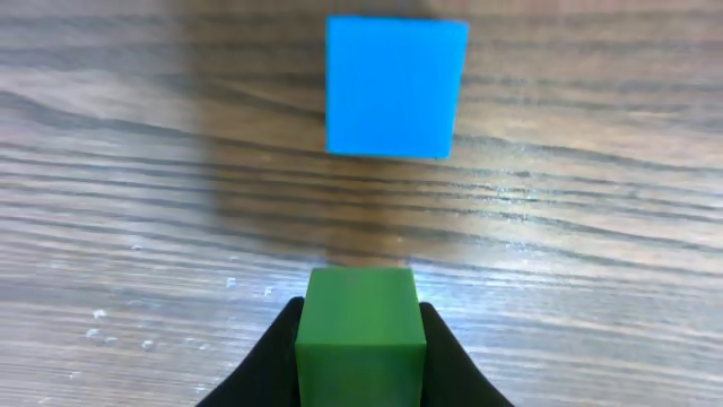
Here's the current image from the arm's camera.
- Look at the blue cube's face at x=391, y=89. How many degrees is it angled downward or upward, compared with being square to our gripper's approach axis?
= 6° up.
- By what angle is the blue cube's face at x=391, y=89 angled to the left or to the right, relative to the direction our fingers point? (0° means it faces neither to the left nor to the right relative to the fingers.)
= 4° left.
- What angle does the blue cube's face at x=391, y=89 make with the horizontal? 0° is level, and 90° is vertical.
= 4°.
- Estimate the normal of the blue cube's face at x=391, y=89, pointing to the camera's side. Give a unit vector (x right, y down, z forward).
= [-0.08, 0.37, -0.93]
